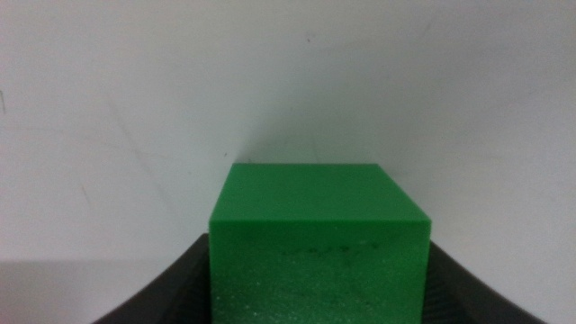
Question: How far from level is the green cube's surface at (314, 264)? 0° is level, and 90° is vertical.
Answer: 4°

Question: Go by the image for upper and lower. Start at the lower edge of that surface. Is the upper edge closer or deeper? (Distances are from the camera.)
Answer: Closer

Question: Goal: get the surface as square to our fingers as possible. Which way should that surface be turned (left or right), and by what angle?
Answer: Turn it left by 3°

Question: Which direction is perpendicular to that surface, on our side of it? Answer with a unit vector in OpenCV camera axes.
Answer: [0.04, 0.22, -0.97]

